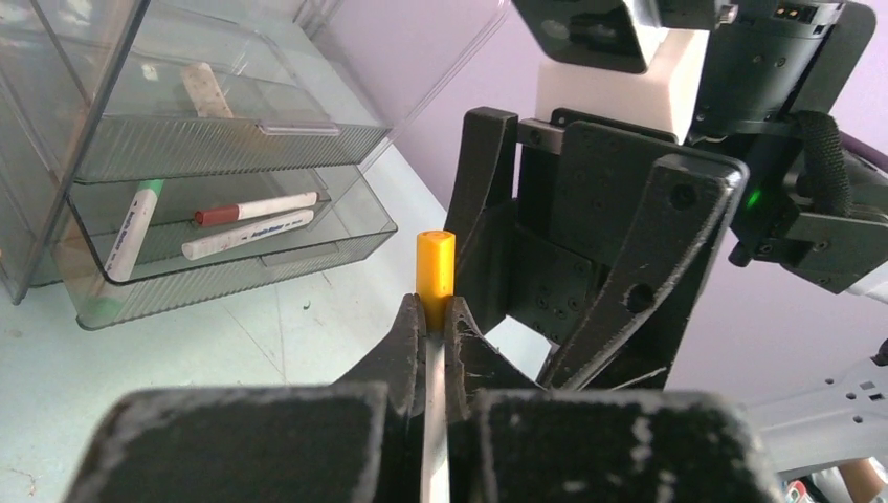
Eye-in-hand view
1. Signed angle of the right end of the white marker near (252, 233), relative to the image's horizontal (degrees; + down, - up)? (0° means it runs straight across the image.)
-17
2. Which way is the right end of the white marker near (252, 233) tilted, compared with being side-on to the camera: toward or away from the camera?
away
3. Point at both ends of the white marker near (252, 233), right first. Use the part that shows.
(314, 214) and (183, 254)
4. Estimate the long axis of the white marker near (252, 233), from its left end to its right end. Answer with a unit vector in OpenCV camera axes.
(0.40, -0.27, 0.88)
